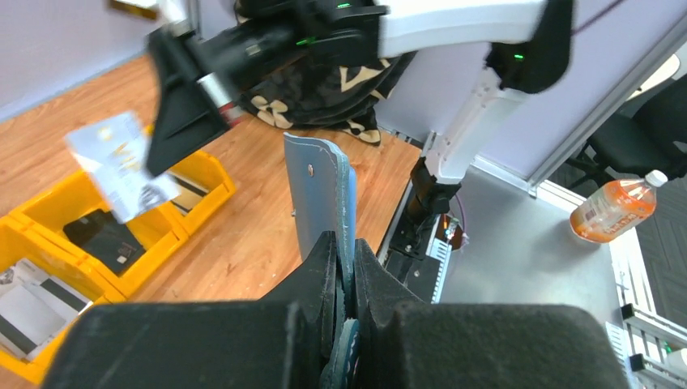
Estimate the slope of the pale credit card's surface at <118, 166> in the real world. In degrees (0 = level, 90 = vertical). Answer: 40°
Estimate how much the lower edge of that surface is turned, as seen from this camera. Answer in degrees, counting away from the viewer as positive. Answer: -5
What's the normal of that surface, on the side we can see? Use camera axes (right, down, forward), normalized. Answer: (0.57, -0.02, -0.82)
